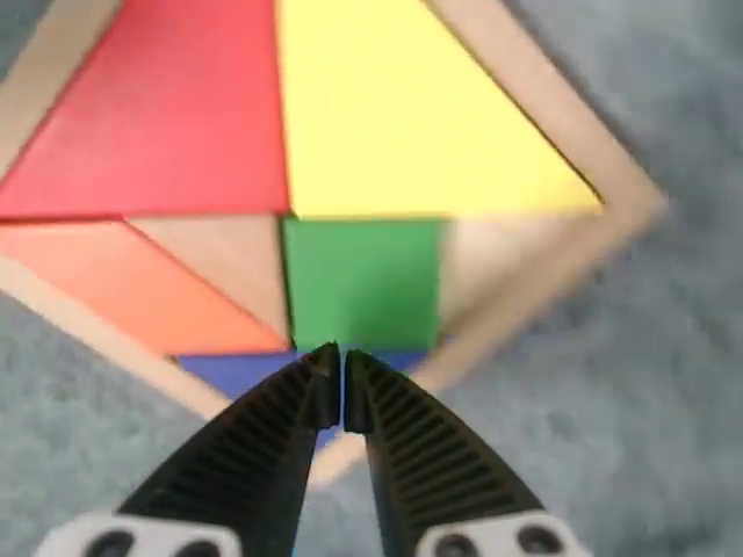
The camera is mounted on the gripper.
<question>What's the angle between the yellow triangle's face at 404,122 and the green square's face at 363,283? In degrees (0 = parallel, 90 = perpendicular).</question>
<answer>0 degrees</answer>
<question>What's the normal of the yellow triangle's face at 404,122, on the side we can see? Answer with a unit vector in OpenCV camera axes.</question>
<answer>x=-0.01, y=0.41, z=-0.91</answer>
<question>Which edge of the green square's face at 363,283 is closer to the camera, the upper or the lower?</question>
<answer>The upper edge</answer>
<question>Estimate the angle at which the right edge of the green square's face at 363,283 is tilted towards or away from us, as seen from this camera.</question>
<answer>1 degree towards us</answer>
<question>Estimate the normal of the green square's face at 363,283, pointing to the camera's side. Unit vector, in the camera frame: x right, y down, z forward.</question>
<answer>x=-0.01, y=0.40, z=-0.92</answer>
